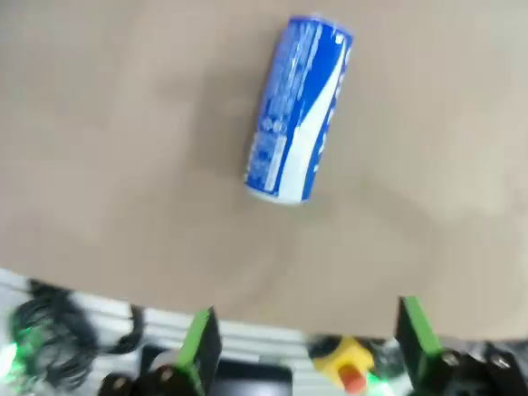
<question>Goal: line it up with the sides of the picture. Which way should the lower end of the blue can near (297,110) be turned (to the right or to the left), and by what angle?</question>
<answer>Turn it right by 13 degrees</answer>
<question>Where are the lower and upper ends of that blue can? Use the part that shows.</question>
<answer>(276,202) and (319,18)</answer>
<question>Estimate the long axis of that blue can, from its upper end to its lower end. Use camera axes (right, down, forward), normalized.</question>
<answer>(-0.20, 0.96, 0.21)</answer>
